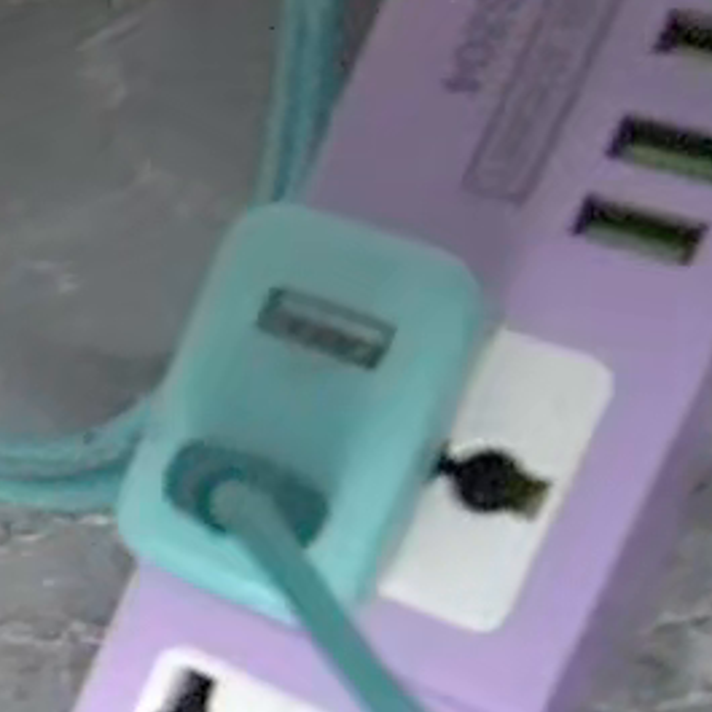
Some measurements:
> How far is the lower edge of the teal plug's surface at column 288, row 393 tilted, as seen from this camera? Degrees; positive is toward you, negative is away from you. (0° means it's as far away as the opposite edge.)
7
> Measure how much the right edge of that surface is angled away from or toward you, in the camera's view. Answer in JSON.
{"direction": "toward", "degrees": 4}
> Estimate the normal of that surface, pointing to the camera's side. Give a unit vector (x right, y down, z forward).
x=-0.04, y=-0.13, z=-0.99
